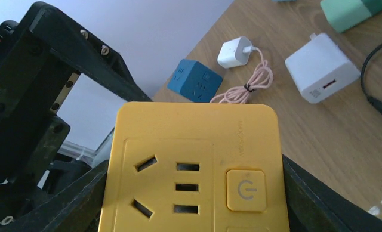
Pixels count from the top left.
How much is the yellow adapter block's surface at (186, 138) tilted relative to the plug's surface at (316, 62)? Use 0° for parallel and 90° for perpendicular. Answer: 53°.
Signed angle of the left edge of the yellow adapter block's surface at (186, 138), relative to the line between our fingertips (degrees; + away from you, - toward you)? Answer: 1
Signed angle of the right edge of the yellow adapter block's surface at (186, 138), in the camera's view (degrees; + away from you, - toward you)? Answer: -3
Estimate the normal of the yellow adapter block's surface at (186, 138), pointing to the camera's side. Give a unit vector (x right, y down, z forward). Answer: [-0.03, -0.26, -0.97]
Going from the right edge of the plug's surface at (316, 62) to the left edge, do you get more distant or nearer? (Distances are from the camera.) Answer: More distant.
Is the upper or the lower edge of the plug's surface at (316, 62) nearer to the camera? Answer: The lower edge.
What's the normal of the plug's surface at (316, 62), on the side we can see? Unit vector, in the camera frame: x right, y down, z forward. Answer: [-0.77, -0.40, -0.50]
